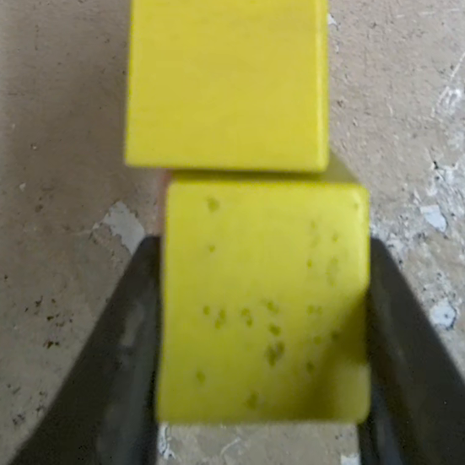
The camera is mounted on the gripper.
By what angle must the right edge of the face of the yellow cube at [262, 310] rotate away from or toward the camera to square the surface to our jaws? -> 0 degrees
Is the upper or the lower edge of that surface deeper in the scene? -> The lower edge
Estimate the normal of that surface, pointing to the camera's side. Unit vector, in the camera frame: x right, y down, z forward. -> x=-0.03, y=0.30, z=-0.95
